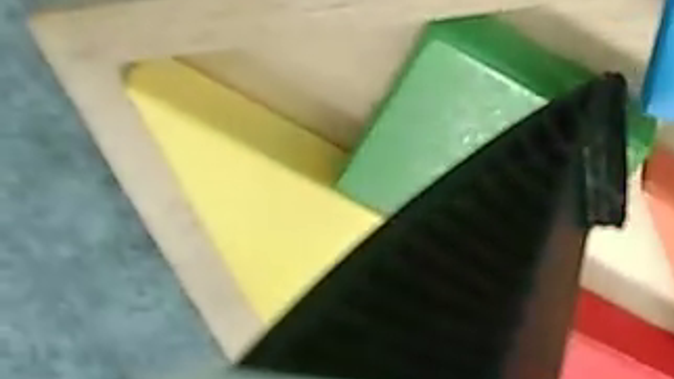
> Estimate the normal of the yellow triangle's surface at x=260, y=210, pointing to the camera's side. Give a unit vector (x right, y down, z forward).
(-0.35, 0.67, -0.66)
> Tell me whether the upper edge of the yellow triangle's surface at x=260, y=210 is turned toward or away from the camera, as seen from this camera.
toward the camera
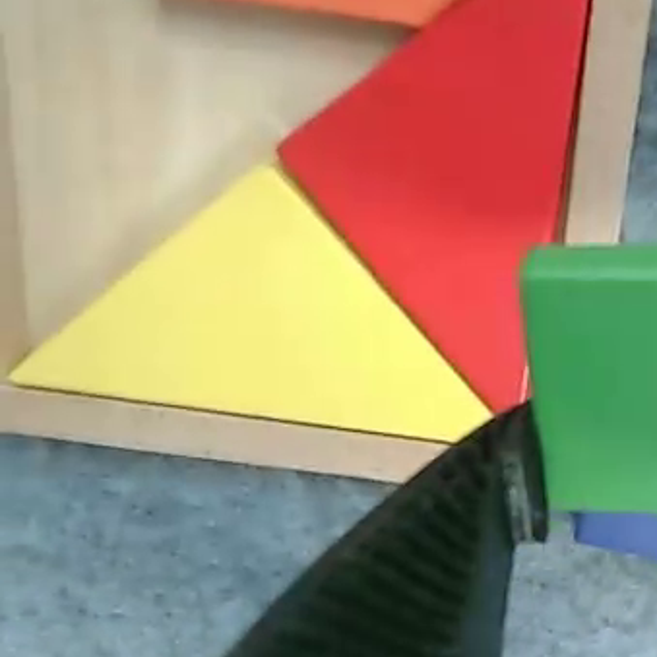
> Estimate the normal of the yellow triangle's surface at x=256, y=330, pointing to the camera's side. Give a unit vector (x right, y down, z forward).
(-0.33, 0.36, -0.87)
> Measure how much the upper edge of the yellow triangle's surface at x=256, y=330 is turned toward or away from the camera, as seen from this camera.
23 deg toward the camera
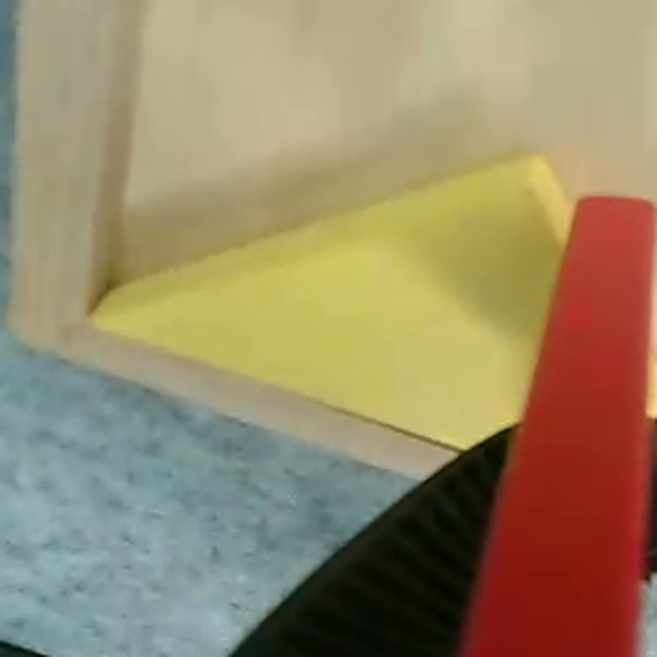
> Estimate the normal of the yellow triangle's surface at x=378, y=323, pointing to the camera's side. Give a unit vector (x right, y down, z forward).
(-0.31, 0.67, -0.67)
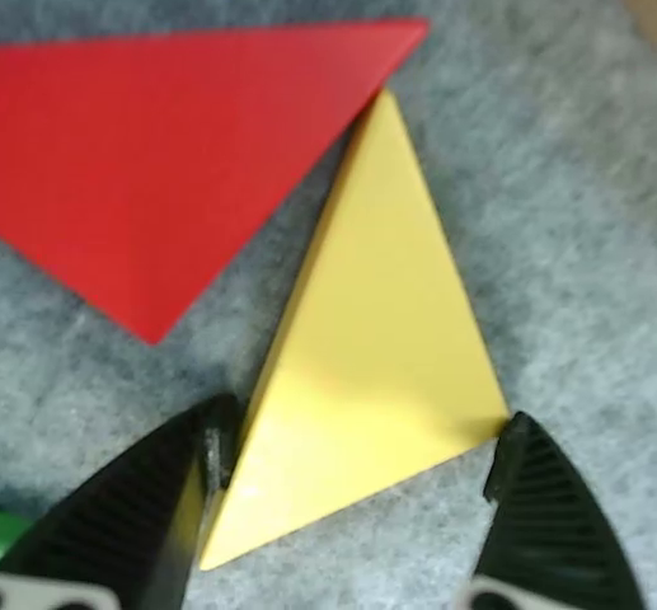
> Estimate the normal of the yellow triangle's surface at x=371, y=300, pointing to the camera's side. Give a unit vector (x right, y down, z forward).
(0.20, 0.43, -0.88)
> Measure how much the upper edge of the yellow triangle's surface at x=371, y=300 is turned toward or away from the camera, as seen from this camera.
26 deg toward the camera
